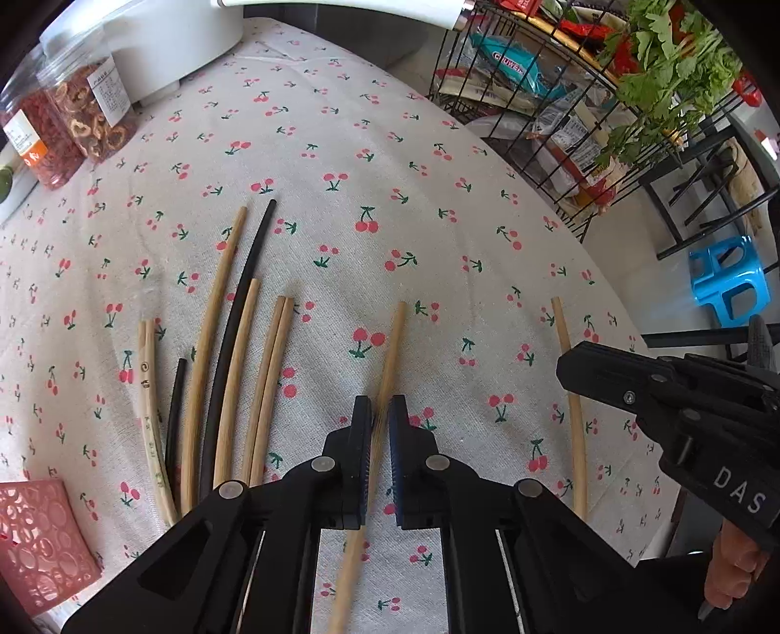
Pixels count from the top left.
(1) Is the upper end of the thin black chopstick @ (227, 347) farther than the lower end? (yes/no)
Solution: Yes
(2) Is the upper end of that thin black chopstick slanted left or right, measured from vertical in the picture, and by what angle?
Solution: 13° right
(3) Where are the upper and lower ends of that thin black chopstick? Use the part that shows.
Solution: (275, 199) and (205, 500)
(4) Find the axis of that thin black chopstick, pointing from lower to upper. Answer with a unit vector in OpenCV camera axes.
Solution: (0.12, -0.93, 0.34)
